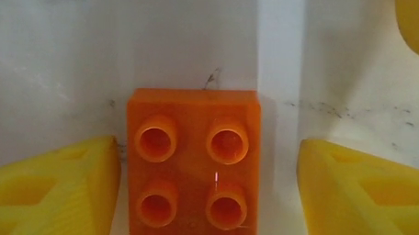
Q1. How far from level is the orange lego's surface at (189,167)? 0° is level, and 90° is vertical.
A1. 4°

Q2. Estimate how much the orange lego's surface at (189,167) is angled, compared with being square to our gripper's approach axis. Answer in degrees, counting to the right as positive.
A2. -1

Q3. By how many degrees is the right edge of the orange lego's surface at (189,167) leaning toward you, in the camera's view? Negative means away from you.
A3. 5

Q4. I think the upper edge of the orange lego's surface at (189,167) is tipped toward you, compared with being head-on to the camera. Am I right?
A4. yes

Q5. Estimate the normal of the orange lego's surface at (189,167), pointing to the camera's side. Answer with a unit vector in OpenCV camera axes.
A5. [-0.03, 0.31, -0.95]

